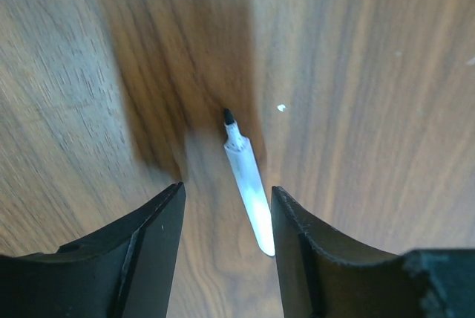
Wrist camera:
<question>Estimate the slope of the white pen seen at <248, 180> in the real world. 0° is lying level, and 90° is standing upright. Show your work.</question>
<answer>Ends: upper <225, 109>; lower <272, 256>
Axis, lower to upper (right, down, forward): [-0.26, -0.77, -0.59]
Up: [0.17, 0.59, -0.79]
Result: 2°</answer>
